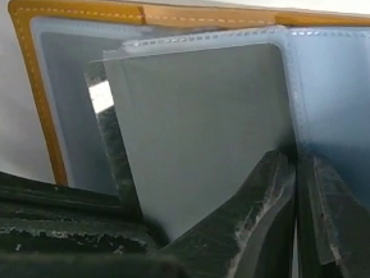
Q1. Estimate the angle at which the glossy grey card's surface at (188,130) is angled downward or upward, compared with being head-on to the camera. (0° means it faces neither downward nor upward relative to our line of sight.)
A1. down by 23°

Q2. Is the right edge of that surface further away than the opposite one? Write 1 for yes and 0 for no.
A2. 0

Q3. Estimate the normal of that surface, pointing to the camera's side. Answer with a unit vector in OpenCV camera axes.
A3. x=-0.45, y=0.36, z=-0.82

